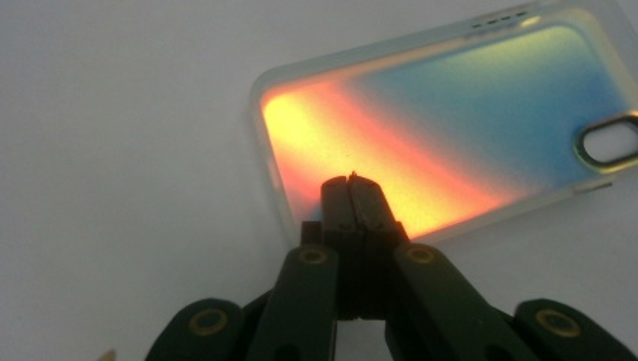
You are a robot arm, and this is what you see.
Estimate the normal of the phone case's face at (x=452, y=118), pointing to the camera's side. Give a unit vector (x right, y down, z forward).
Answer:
(0.05, -0.16, -0.99)
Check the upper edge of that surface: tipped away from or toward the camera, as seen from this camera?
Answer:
Away from the camera
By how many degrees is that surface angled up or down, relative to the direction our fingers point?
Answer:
Up by 27 degrees
